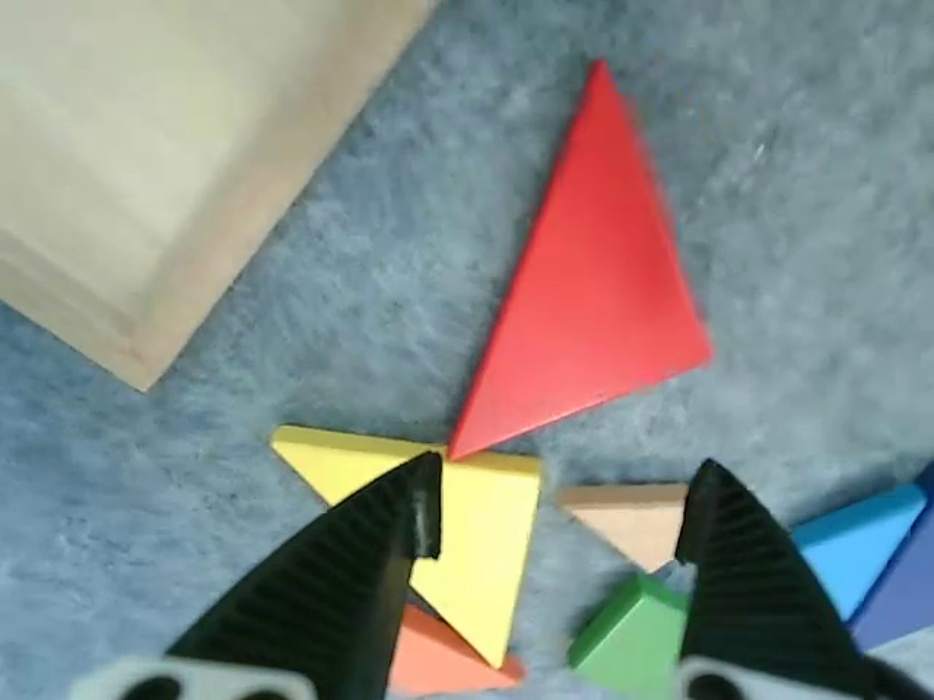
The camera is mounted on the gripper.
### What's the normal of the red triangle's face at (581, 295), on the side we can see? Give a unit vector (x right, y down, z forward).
x=-0.06, y=0.39, z=-0.92

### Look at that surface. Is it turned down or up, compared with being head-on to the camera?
down

